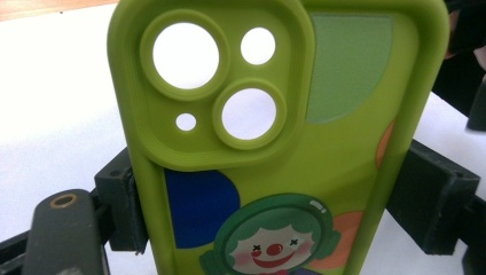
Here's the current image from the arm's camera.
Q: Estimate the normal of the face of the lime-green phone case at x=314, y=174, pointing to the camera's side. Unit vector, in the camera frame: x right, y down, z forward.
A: [0.15, 0.45, -0.88]
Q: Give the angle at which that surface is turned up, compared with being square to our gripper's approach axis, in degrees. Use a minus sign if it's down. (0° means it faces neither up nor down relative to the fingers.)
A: -10
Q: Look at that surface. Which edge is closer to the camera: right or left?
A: Left.
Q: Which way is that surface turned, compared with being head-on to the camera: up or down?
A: Down.
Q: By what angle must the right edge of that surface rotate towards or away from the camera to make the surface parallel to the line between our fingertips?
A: Turn it 9° towards the camera.
